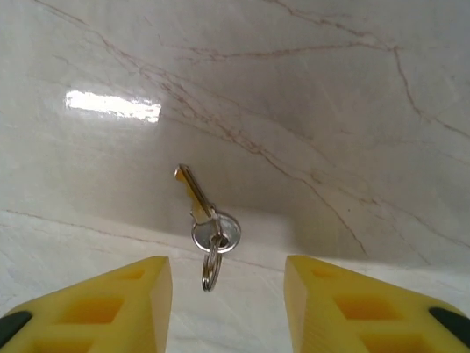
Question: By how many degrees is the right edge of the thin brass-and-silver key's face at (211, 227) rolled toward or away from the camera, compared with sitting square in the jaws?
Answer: 7° toward.

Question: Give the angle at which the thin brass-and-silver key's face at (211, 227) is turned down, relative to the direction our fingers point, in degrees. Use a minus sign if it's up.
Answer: 0

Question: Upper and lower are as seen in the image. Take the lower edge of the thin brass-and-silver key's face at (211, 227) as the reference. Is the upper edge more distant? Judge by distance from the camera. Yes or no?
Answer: No.

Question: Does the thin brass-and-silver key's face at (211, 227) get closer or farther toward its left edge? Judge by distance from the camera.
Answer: Farther.

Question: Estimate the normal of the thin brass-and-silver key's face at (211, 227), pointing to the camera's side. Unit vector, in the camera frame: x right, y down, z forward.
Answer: x=-0.08, y=0.52, z=-0.85

